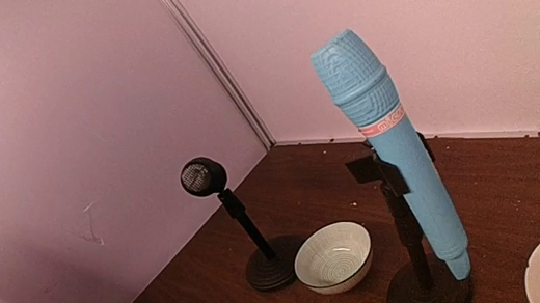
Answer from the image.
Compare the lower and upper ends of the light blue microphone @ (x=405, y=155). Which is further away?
lower
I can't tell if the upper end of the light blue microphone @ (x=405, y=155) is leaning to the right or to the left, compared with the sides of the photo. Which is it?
left
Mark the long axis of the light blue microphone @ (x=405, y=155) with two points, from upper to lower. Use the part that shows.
(x=328, y=42) and (x=467, y=277)
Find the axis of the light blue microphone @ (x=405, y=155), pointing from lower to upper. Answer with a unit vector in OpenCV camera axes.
x=-0.61, y=-0.76, z=-0.23
